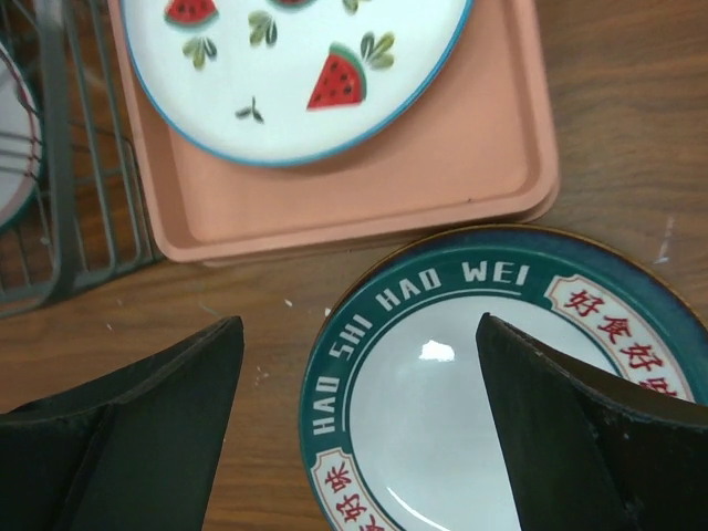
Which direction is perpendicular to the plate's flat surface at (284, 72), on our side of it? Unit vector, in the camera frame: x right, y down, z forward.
x=-0.31, y=0.01, z=-0.95
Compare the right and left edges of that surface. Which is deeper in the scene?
Left
